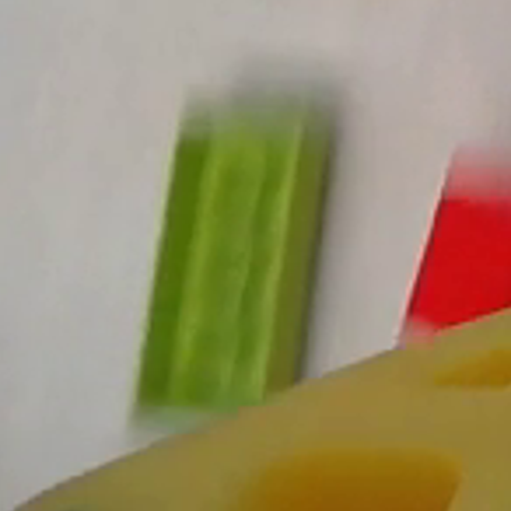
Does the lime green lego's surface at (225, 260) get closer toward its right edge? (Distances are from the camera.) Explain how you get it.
Normal (right, down, forward): x=-0.57, y=0.01, z=-0.82
Result: yes

